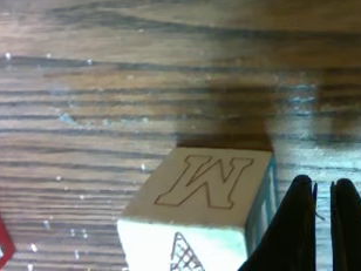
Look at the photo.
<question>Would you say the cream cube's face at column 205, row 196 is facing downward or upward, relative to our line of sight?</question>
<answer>up</answer>
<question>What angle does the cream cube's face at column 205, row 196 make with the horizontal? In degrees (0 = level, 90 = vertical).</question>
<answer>83°</answer>
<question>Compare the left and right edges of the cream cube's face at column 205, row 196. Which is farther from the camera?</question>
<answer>left</answer>
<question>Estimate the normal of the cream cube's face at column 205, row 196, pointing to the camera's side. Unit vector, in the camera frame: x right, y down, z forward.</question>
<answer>(-0.22, -0.79, -0.58)</answer>
